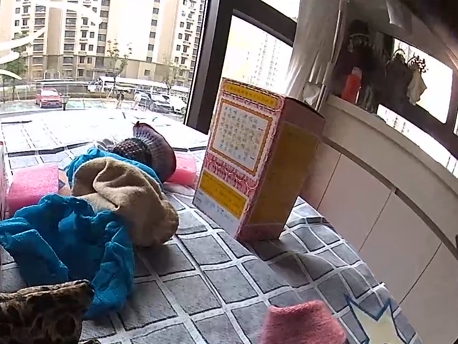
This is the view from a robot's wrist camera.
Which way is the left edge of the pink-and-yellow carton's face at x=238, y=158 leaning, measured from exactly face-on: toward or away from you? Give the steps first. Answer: Normal (right, down, forward): [-0.68, -0.02, -0.73]
Result: Away from me.
